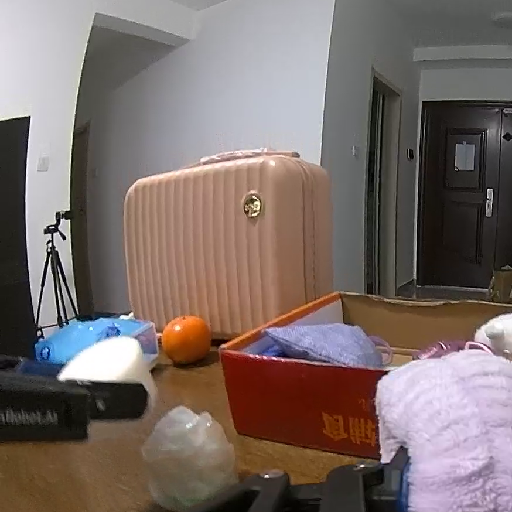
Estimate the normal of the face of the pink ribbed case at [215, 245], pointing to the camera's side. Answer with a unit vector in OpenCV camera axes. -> [-0.55, 0.11, -0.83]
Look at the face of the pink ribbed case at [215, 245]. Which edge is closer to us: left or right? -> The right edge.
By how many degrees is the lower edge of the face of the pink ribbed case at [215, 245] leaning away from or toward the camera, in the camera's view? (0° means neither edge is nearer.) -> Away from the camera by 7 deg.
